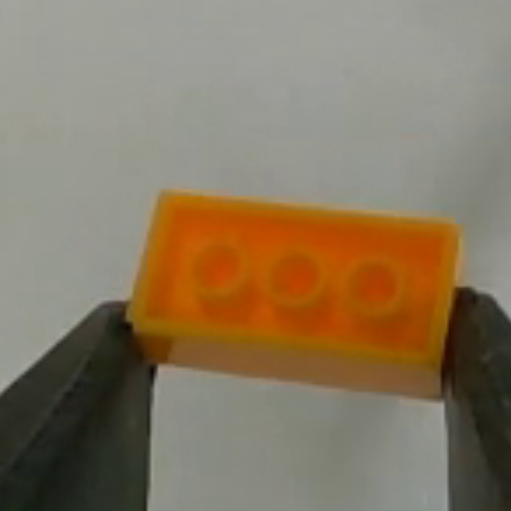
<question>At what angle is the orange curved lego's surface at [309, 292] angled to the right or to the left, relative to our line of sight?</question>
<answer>5° left</answer>
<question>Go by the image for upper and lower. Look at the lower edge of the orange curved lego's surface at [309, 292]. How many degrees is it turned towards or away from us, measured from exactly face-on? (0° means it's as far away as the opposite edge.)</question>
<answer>24° towards</answer>
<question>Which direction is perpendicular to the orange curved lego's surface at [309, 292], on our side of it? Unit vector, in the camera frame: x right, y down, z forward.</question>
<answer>x=-0.12, y=-0.43, z=-0.90</answer>
